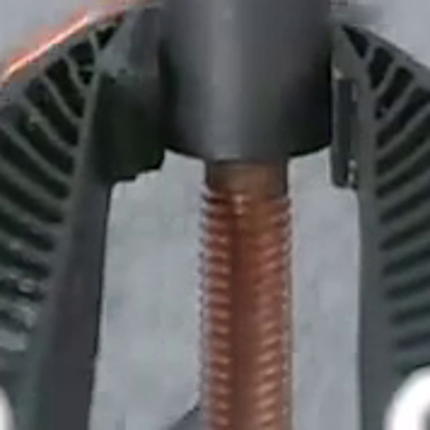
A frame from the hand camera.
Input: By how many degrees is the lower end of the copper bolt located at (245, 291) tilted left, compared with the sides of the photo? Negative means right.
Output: 1
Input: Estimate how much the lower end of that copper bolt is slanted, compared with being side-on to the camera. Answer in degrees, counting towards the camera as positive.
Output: -24
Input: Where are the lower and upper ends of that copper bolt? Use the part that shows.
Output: (244, 429) and (247, 165)
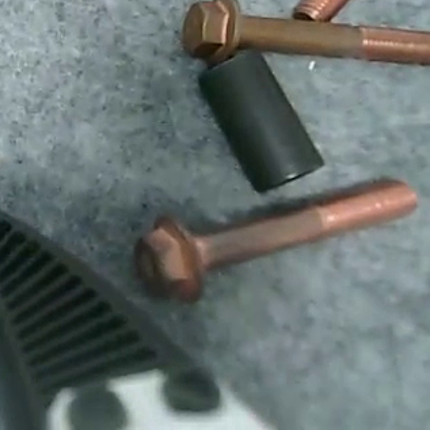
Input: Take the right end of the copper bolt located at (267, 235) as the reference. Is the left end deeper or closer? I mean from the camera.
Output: Closer.
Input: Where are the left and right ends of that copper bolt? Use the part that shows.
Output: (137, 272) and (415, 192)
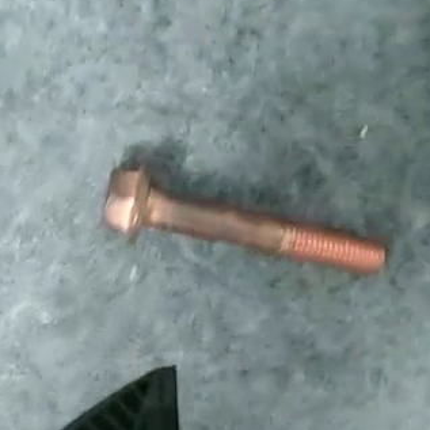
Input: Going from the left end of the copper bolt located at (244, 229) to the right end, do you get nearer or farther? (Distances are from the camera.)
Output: Farther.
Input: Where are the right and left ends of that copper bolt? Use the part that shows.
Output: (386, 259) and (105, 200)
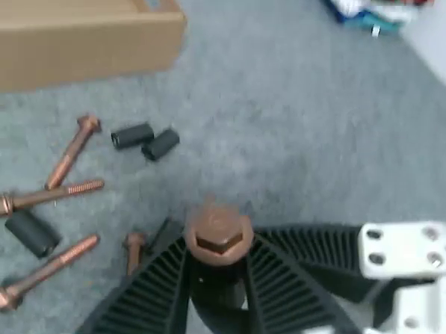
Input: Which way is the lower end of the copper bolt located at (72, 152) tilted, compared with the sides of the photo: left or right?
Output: Left.
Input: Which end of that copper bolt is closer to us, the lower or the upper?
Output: The lower end.
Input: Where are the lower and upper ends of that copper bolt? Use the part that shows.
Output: (49, 190) and (94, 116)
